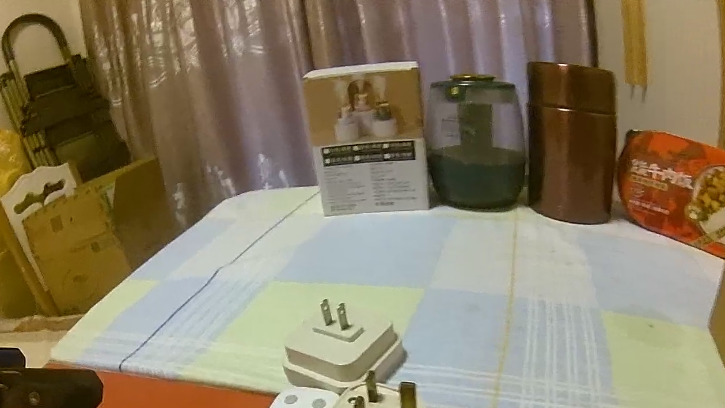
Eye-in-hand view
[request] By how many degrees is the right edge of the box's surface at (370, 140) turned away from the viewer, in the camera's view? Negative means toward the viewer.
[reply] -4
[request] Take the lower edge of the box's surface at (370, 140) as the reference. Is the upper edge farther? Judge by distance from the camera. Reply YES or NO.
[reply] NO
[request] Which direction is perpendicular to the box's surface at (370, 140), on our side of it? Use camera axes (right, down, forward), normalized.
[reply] x=-0.09, y=0.31, z=-0.95
